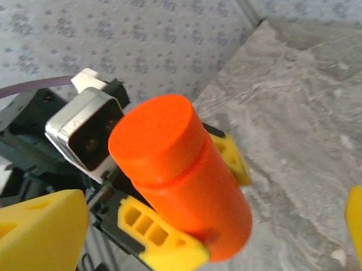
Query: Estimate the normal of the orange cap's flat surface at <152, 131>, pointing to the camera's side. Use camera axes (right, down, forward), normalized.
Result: (-0.38, -0.65, -0.66)
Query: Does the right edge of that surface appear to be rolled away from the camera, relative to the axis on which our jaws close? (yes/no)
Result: No.
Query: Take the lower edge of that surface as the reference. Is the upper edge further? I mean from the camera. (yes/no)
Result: Yes.
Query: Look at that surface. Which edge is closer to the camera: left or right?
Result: Right.
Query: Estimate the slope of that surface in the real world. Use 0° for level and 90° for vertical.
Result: 15°.
